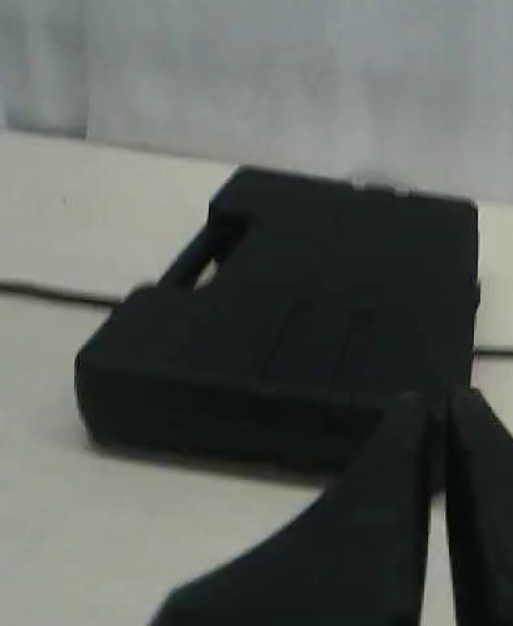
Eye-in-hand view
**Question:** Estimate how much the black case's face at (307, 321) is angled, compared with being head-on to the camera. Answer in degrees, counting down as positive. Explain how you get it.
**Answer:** Normal (right, down, forward): [-0.02, -0.82, -0.58]
Result: -54

